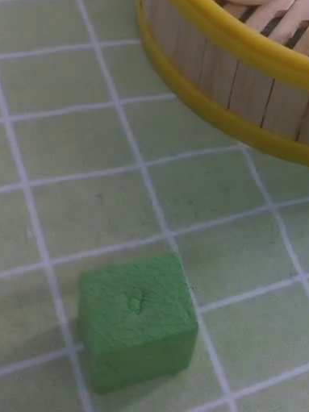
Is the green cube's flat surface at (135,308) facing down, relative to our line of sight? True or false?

False

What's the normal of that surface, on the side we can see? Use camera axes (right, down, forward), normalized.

[0.05, -0.57, -0.82]

